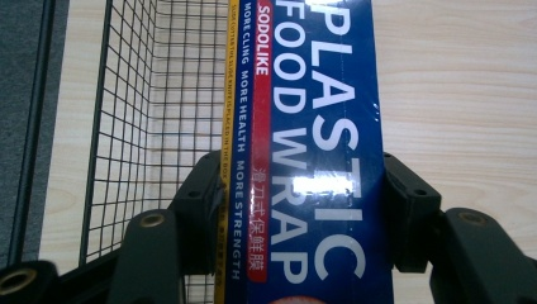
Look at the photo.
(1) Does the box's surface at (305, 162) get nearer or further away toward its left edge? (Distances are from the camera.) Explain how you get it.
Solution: Normal (right, down, forward): [0.10, -0.24, -0.96]
Result: nearer
